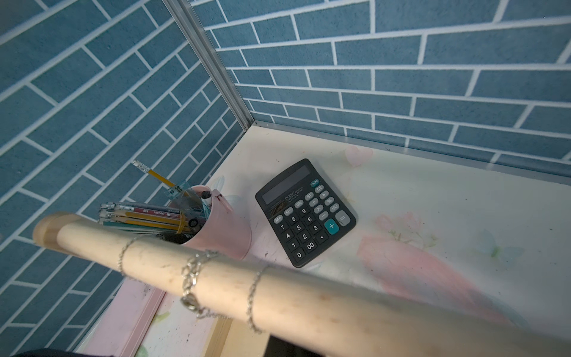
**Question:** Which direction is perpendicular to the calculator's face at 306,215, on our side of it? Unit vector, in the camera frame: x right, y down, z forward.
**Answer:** [-0.24, -0.47, -0.85]

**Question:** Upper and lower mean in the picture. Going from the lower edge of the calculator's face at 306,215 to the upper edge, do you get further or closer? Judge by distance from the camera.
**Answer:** Further.

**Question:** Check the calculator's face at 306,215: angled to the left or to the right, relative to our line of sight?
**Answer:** Left.

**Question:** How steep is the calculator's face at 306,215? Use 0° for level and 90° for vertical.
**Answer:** 9 degrees.

